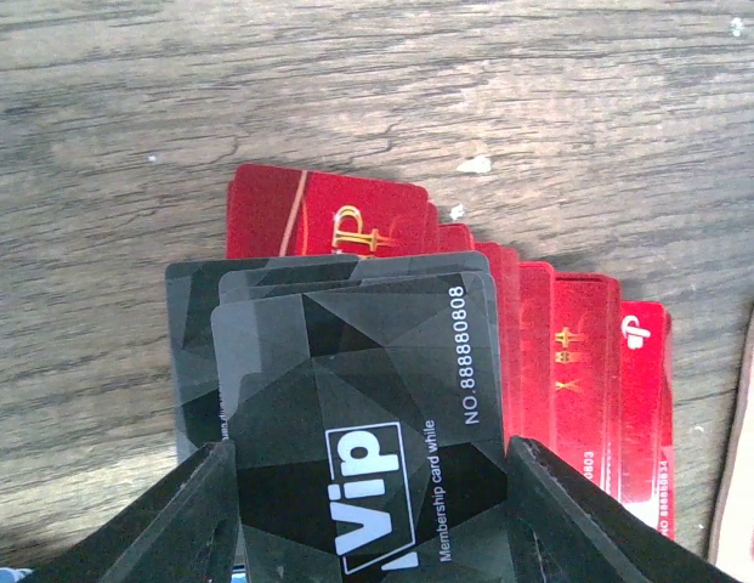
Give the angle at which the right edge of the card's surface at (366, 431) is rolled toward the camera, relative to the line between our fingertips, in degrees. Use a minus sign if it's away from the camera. 1
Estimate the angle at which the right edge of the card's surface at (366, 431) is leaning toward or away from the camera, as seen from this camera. toward by 1 degree
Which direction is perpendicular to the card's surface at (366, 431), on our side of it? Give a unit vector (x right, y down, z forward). [0.00, 0.02, -1.00]
